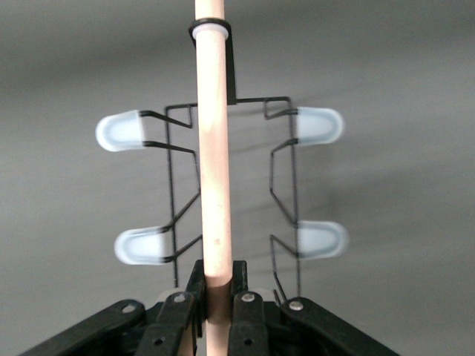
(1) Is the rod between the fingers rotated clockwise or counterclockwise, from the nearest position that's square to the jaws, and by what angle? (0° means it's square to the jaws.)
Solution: 1° counterclockwise
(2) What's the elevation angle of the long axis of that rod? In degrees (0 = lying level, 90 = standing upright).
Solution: 8°
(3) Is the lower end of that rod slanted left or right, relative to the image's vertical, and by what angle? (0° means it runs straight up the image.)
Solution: 2° right
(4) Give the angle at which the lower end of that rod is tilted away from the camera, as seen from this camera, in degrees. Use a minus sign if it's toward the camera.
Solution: 6
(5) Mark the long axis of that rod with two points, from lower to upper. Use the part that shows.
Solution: (222, 355) and (209, 27)
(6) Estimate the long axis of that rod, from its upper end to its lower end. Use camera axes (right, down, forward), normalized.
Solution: [0.04, 1.00, 0.04]
